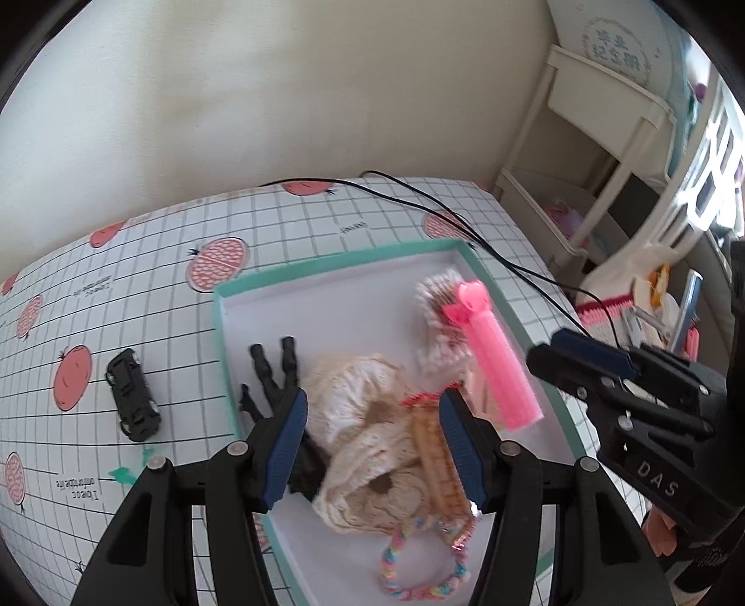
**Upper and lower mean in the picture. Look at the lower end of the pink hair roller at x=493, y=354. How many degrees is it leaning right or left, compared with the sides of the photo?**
26 degrees right

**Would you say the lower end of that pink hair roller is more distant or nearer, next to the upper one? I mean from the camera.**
Nearer

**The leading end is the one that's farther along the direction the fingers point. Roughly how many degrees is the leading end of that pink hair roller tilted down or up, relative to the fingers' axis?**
47 degrees up

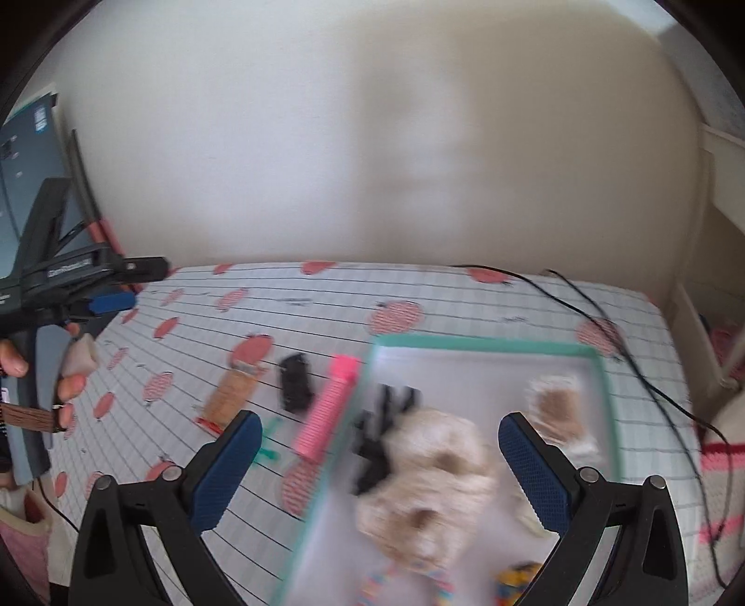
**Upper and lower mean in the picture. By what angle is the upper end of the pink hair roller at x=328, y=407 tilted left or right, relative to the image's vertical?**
26 degrees right

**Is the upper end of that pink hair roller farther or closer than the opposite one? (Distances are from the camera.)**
Farther

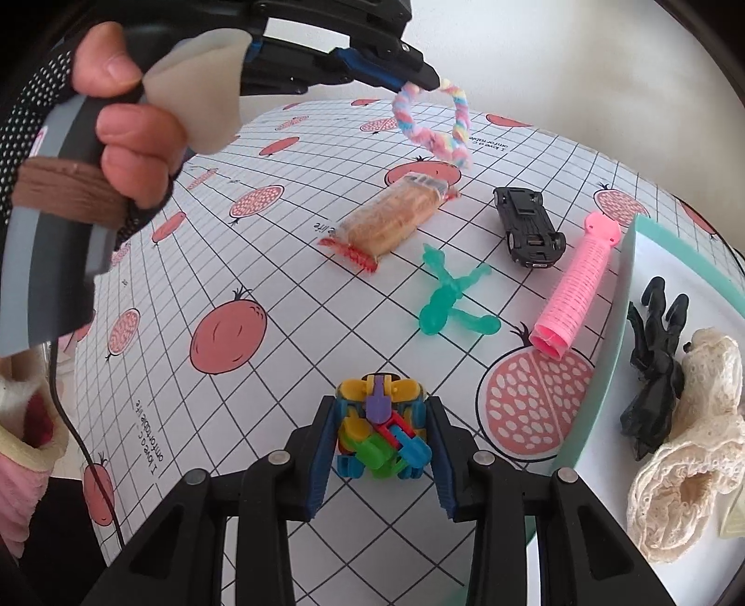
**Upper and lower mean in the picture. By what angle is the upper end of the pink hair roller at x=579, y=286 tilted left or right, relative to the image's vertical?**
26 degrees right

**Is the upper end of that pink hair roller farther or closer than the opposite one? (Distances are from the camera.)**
Farther

